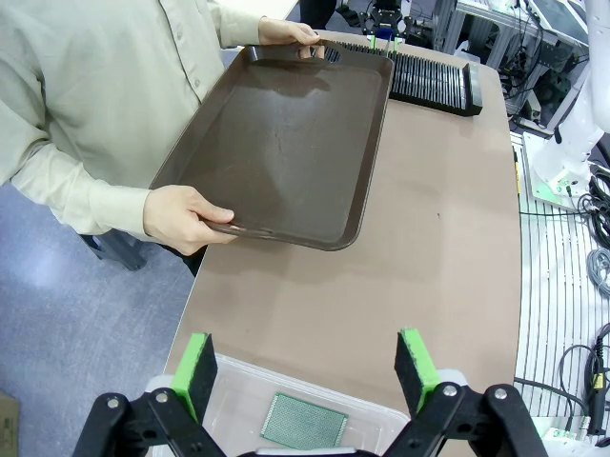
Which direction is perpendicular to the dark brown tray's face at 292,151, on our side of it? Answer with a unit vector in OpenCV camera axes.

[-0.10, -0.45, -0.89]

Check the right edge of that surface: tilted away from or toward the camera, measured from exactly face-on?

toward

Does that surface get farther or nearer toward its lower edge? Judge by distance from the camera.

nearer

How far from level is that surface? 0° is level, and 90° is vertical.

5 degrees

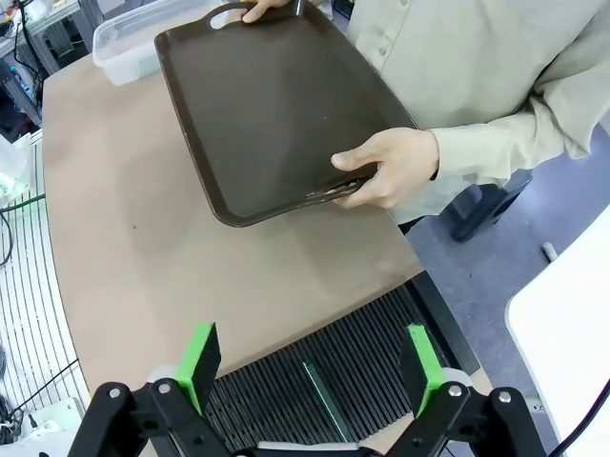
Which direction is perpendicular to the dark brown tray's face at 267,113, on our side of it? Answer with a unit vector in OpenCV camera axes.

[0.08, -0.37, -0.92]

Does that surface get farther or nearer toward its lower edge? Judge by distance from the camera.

nearer

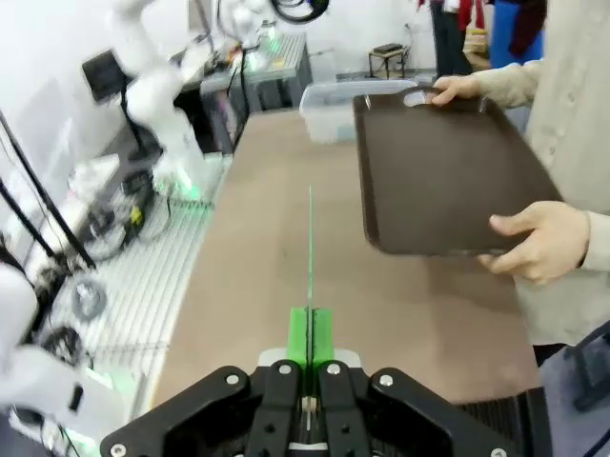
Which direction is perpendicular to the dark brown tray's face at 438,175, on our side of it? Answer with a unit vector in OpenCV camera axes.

[-0.11, -0.69, -0.71]

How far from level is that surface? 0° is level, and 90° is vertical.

2 degrees

